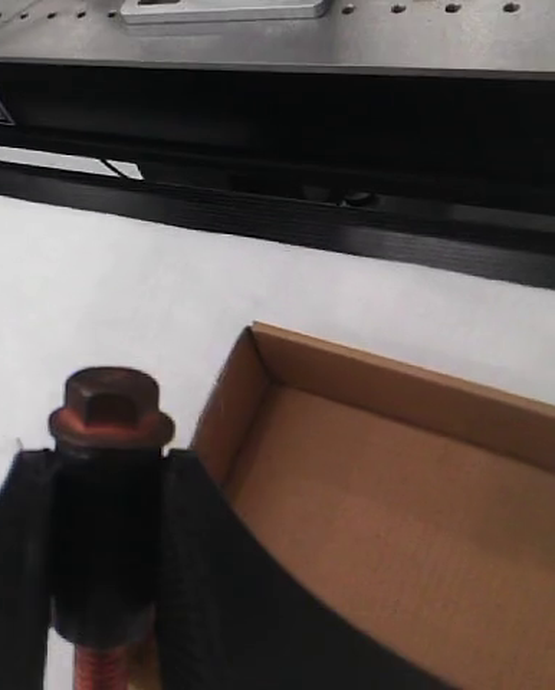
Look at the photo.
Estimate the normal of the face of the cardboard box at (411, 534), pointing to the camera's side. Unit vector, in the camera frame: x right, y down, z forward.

(-0.19, -0.48, -0.86)

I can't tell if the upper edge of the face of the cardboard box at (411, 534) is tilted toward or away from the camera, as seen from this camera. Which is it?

Away.

